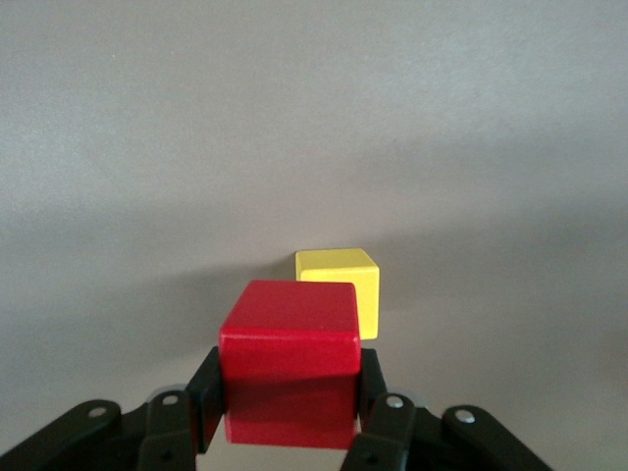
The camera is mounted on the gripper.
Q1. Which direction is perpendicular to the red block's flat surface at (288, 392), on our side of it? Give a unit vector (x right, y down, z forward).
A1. [-0.06, 0.21, -0.98]

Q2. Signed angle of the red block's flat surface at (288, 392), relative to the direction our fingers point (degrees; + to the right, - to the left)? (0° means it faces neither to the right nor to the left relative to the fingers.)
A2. -3

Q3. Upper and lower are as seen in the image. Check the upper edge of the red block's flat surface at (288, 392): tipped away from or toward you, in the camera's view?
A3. Toward me

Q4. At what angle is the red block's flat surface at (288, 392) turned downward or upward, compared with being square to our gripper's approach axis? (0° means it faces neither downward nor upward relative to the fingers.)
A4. Downward by 7 degrees

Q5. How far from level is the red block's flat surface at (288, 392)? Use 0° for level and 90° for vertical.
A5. 9 degrees

